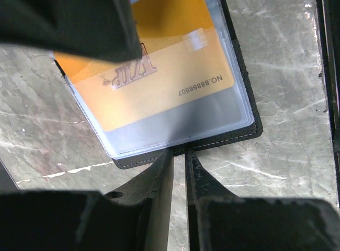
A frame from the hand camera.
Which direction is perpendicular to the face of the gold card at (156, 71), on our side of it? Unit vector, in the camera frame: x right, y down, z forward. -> (-0.21, 0.46, -0.86)
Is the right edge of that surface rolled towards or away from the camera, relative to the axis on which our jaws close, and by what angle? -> 8 degrees towards
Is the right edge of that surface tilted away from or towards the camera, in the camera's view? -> towards
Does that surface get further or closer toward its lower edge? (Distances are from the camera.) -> further
